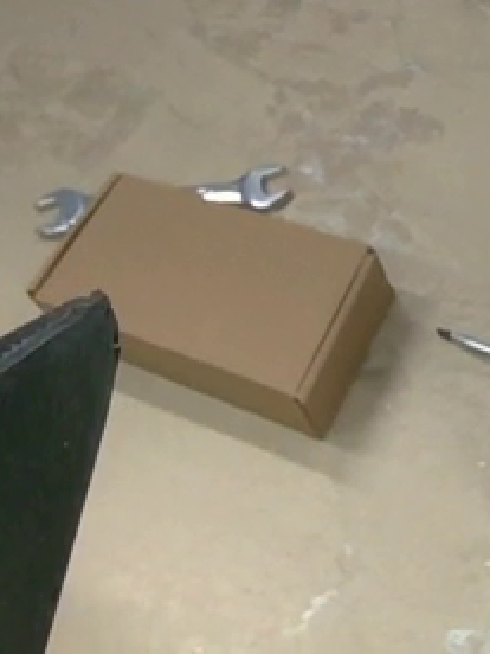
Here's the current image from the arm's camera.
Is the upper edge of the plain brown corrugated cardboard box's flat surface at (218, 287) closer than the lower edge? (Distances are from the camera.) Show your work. Normal (right, down, forward): (-0.30, -0.45, -0.84)
Result: No
